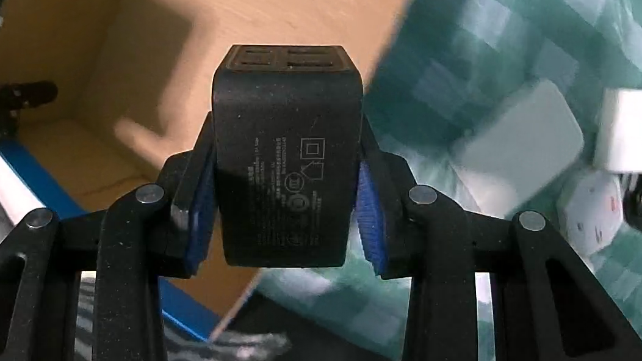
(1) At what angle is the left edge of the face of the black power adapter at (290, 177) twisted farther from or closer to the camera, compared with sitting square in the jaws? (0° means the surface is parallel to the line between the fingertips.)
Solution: 2 deg closer to the camera
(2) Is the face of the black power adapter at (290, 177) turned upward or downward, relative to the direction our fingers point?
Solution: Upward
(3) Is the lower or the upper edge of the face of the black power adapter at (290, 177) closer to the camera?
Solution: The upper edge
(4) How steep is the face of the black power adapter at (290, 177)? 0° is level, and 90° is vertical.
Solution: 21 deg
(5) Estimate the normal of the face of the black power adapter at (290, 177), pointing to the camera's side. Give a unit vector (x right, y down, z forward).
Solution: [0.14, 0.48, -0.87]
